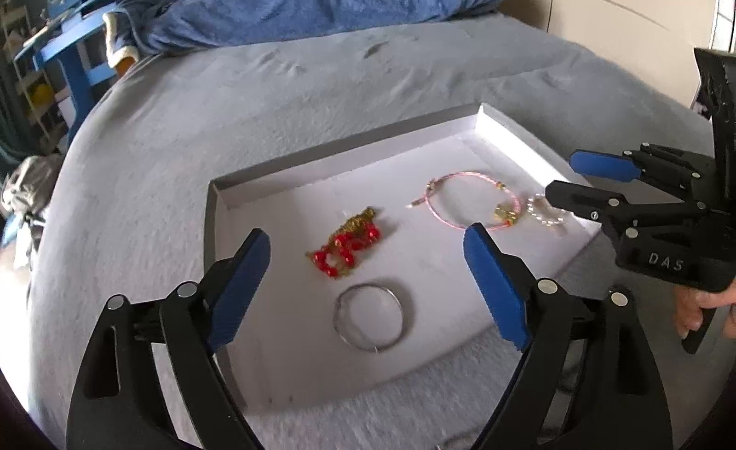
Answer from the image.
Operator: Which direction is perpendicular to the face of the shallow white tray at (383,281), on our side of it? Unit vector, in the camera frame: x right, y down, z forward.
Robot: x=-0.05, y=-0.60, z=-0.80
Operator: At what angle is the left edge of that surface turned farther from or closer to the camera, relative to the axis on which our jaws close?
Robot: farther from the camera by 3 degrees
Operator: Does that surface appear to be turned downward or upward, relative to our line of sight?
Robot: upward
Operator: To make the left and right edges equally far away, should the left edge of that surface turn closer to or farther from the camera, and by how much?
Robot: 0 degrees
